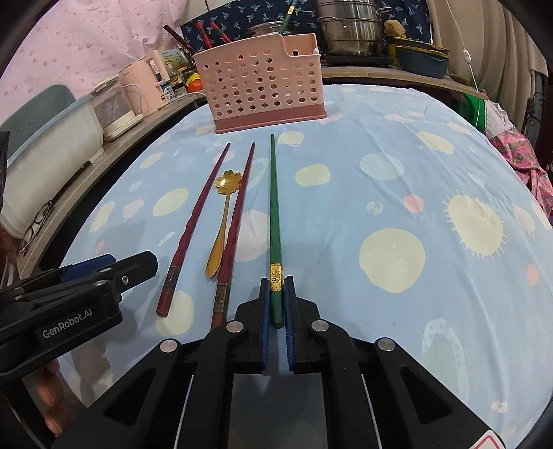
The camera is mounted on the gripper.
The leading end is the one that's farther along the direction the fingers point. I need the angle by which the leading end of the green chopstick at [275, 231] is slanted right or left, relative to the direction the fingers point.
Left by 2 degrees
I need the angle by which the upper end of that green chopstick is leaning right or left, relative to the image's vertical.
Left by 2 degrees
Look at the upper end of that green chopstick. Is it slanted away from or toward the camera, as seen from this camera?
Away
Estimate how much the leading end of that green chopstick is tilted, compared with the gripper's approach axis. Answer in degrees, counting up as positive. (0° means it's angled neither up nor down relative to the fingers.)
33
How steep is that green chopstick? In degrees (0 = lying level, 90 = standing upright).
1 degree
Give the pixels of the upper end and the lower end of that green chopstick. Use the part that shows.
[272, 133] and [278, 329]
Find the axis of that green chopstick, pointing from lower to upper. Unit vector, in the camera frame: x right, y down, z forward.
x=-0.02, y=-0.72, z=0.70
